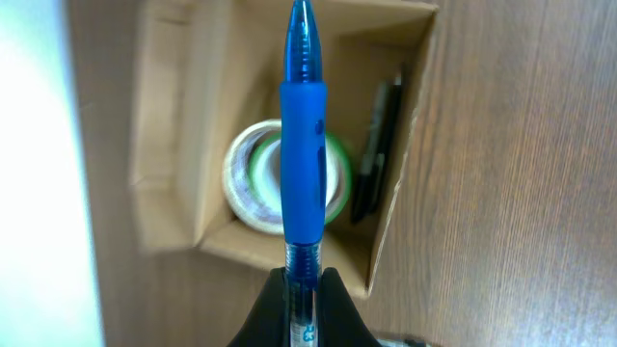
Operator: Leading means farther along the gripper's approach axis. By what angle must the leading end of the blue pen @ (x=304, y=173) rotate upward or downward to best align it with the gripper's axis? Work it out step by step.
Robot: Ends: upper (x=305, y=0); lower (x=302, y=345)
Axis, lower to upper (right, down, forward): x=0.01, y=-0.98, z=-0.19
Fingers: x=0.00, y=-0.44, z=0.90
Result: turn it 75° down
